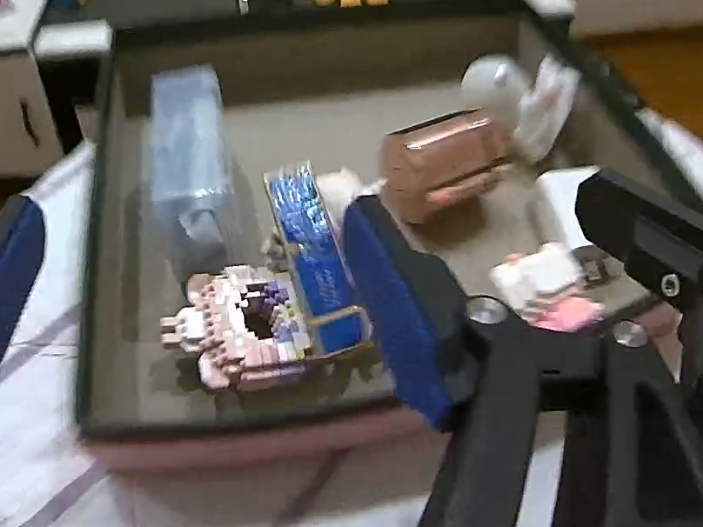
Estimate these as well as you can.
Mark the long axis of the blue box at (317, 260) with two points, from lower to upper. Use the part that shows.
(343, 353) and (289, 167)

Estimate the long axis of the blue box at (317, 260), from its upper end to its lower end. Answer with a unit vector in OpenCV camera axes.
x=0.30, y=0.89, z=-0.34

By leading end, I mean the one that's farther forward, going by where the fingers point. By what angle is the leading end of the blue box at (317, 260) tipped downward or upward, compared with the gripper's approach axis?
29° upward

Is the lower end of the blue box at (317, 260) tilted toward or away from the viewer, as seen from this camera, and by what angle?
22° toward the viewer

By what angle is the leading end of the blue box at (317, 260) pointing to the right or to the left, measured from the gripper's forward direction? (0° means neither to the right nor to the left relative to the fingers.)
9° to the left

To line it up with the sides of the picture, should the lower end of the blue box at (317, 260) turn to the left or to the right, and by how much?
turn it 16° to the left

